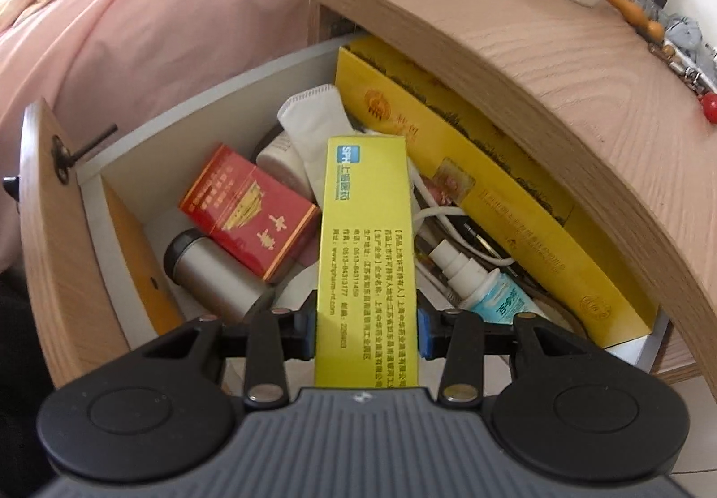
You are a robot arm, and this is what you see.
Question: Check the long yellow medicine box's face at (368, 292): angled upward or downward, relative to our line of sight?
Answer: up

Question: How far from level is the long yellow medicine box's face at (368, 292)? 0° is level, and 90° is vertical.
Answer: 6°

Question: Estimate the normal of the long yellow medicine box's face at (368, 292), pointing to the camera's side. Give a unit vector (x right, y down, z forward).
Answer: [-0.02, -0.41, -0.91]

